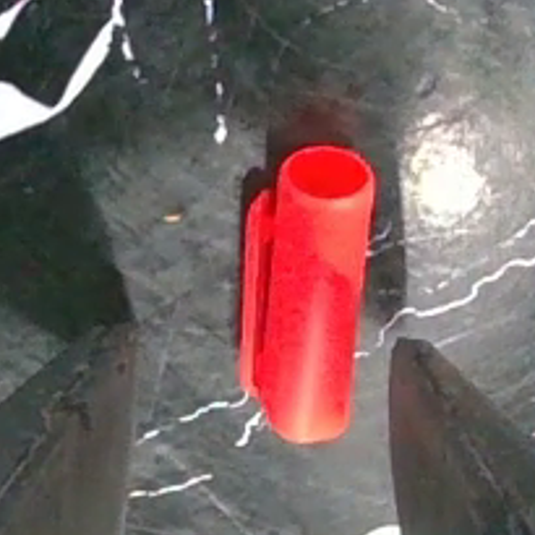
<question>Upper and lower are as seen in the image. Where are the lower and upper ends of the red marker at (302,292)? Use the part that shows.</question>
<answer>(287,441) and (317,145)</answer>
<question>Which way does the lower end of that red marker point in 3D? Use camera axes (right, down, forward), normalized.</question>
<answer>(-0.06, 0.79, 0.61)</answer>
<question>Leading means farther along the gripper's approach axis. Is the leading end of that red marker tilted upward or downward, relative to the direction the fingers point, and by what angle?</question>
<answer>Up by 75 deg</answer>
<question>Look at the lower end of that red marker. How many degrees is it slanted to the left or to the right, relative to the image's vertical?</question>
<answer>Left by 6 deg</answer>
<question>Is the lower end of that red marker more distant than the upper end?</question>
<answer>Yes</answer>
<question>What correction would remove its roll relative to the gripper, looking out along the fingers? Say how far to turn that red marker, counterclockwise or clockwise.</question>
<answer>Turn it CCW by 4 deg</answer>
